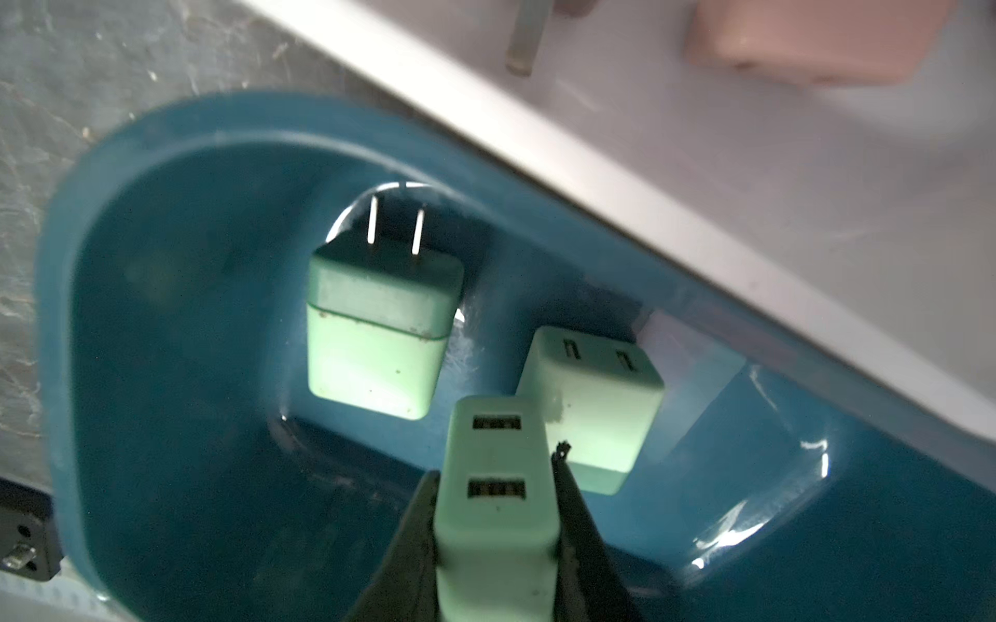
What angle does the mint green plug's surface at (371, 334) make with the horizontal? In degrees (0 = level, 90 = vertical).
5 degrees.

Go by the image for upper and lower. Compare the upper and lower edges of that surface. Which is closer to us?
Upper.

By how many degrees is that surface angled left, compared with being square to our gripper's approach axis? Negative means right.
1

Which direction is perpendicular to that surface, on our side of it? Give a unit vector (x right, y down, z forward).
(0.00, 0.40, -0.91)

